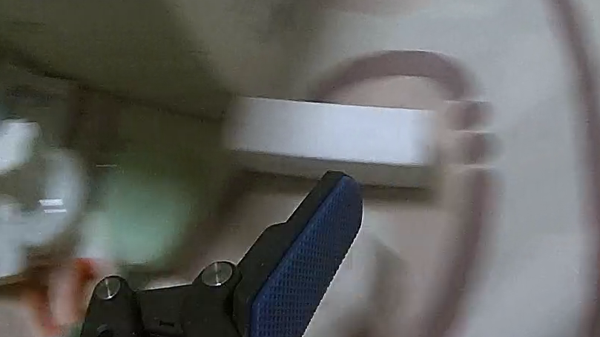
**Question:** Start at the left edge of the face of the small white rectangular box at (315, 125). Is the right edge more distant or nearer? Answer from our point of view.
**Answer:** Nearer

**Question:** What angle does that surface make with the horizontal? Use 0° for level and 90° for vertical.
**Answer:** 3 degrees

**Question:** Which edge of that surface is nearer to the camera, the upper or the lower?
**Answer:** Lower

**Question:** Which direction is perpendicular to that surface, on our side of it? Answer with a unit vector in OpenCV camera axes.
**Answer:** x=-0.36, y=-0.31, z=-0.88

